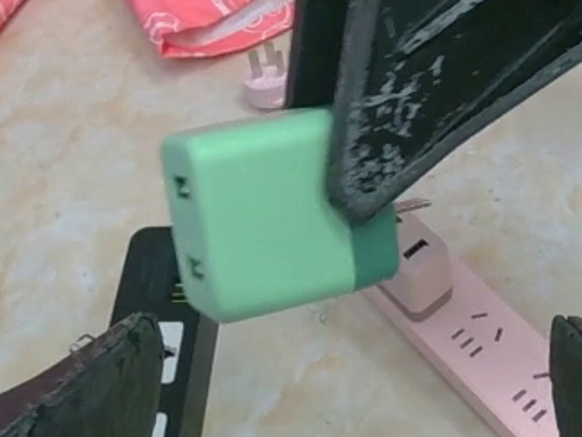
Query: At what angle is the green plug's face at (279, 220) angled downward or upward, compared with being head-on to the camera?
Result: 7 degrees downward
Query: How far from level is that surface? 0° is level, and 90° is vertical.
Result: 52 degrees
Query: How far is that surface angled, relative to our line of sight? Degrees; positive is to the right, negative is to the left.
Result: 19
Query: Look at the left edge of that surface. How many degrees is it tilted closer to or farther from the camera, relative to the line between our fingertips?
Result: 25 degrees closer to the camera
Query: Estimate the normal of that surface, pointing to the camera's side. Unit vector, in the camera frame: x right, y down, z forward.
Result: x=0.34, y=0.11, z=-0.93
